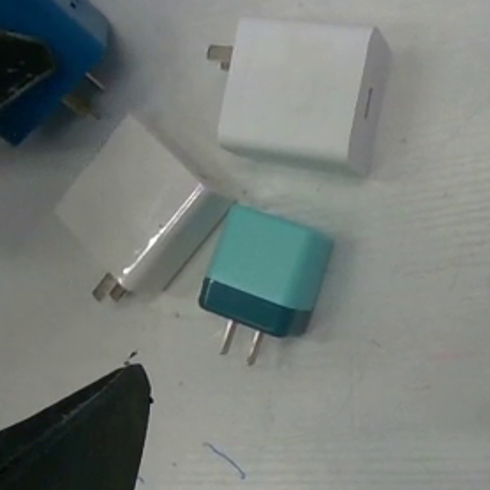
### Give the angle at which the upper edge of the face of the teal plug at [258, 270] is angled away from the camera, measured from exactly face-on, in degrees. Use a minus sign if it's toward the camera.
6

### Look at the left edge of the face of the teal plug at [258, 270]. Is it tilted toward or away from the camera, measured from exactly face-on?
Away from the camera

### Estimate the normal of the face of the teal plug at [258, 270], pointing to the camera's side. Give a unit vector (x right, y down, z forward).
x=-0.43, y=-0.13, z=-0.89

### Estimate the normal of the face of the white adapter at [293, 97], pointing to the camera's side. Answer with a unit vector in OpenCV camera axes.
x=-0.42, y=-0.10, z=-0.90

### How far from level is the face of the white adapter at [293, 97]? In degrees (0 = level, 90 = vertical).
1 deg

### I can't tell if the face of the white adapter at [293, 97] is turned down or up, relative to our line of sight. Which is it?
Up

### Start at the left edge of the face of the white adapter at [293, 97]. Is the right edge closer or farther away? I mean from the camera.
Closer

